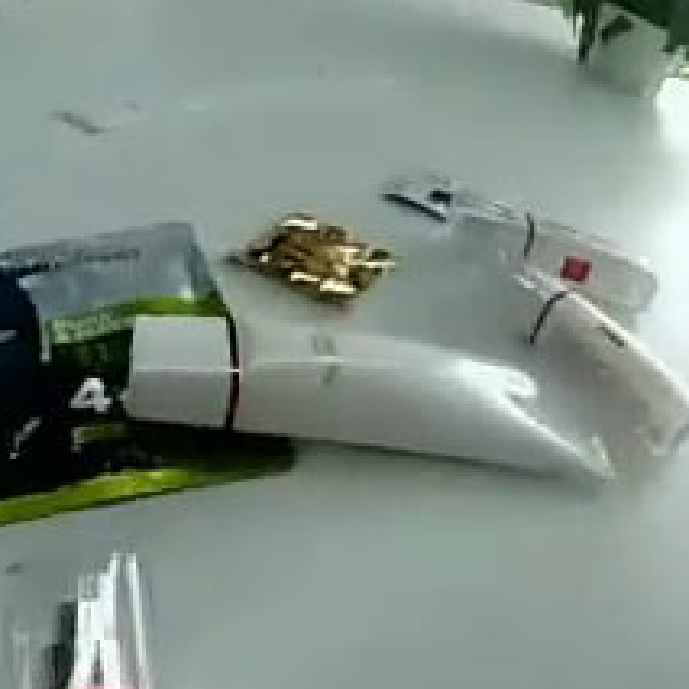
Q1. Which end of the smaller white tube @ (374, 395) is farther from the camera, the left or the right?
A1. The right end

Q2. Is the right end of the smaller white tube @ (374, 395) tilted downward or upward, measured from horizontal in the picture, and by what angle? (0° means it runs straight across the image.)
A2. 11° downward

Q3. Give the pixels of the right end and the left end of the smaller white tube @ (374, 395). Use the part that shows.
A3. (613, 455) and (129, 358)

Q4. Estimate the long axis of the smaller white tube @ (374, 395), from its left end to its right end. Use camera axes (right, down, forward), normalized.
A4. x=0.95, y=0.17, z=0.27

